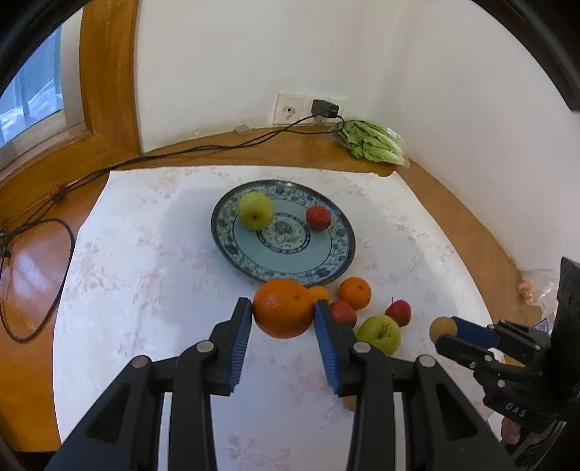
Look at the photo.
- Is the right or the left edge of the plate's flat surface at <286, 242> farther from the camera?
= right
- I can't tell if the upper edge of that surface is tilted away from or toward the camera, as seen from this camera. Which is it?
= away
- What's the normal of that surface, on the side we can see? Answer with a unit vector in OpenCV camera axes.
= x=0.22, y=-0.66, z=-0.72
